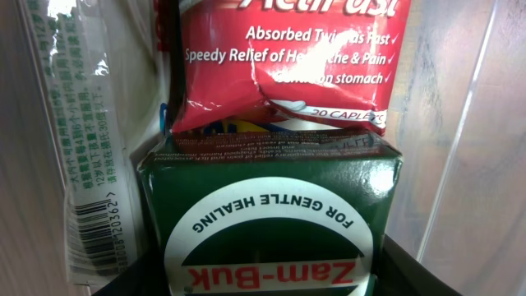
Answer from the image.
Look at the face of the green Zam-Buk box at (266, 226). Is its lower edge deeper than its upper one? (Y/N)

Y

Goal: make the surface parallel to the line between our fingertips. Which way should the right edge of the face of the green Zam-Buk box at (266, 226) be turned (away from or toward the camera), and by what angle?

turn it 3 degrees toward the camera

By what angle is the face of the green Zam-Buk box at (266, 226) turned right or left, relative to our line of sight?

3 degrees right

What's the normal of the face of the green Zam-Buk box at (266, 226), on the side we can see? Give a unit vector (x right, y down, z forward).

[0.04, 0.30, -0.95]

